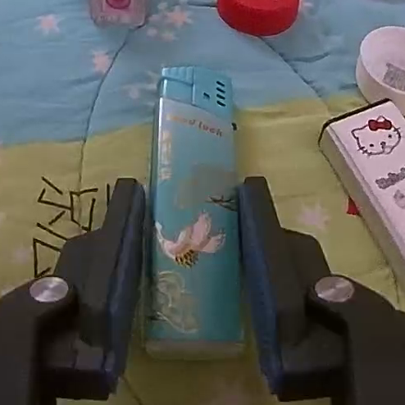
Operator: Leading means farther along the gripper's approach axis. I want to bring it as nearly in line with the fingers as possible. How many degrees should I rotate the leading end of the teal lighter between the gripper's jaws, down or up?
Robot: turn it down by 36 deg
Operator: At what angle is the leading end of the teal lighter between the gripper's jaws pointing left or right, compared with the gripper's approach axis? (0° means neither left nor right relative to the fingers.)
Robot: 0 deg
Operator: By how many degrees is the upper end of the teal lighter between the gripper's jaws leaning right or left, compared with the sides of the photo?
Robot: 0 deg
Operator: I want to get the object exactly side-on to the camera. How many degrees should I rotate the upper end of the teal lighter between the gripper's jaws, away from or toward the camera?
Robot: turn it toward the camera by 23 deg
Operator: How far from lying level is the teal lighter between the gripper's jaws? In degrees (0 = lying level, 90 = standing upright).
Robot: 5 deg
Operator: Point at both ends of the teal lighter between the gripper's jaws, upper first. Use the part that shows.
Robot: (191,66) and (192,359)
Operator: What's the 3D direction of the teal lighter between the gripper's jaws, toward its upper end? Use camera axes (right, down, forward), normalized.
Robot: [-0.01, -0.92, 0.39]
